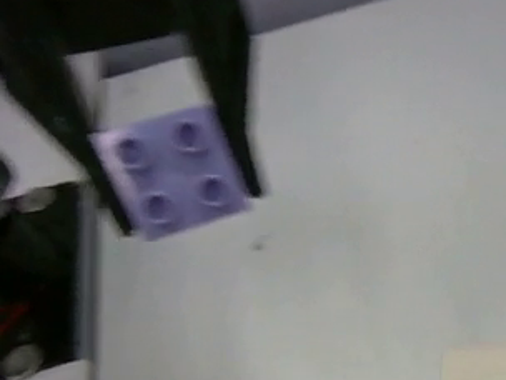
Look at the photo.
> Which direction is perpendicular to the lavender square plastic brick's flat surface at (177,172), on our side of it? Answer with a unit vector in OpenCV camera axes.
x=-0.07, y=-0.10, z=-0.99
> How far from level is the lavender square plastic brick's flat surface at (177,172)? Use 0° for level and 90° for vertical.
43°
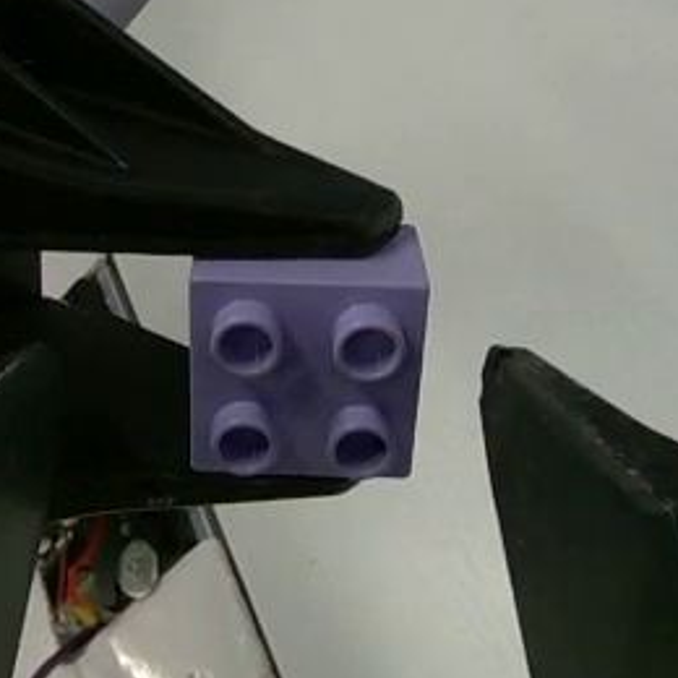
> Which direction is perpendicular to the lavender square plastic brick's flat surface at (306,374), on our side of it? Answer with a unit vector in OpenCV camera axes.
x=-0.04, y=0.52, z=-0.86
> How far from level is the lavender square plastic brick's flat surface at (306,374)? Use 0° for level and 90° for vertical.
55°
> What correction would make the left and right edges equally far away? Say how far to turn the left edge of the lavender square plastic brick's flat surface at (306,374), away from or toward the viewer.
turn it toward the viewer by 5°
